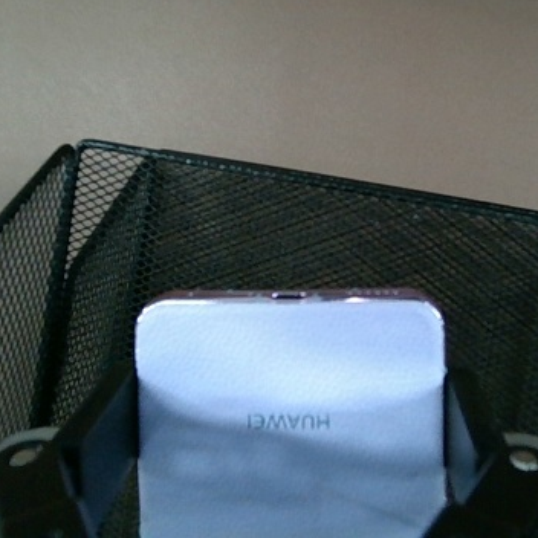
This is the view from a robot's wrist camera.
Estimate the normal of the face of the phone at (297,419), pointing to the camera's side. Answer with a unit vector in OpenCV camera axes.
[-0.12, 0.12, -0.98]
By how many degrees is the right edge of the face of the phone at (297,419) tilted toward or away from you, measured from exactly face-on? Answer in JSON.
{"direction": "toward", "degrees": 5}
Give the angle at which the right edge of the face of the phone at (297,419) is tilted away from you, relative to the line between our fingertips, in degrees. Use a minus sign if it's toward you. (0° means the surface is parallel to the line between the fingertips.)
-1
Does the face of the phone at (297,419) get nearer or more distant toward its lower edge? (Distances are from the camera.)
More distant
